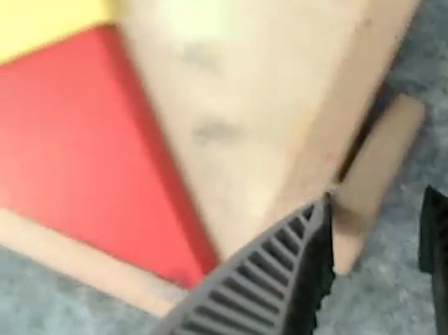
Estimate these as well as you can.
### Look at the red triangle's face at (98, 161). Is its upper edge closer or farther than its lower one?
Closer.

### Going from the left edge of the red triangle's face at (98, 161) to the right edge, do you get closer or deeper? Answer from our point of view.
Closer.

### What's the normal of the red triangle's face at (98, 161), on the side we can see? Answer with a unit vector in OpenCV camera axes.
x=-0.37, y=0.21, z=-0.90

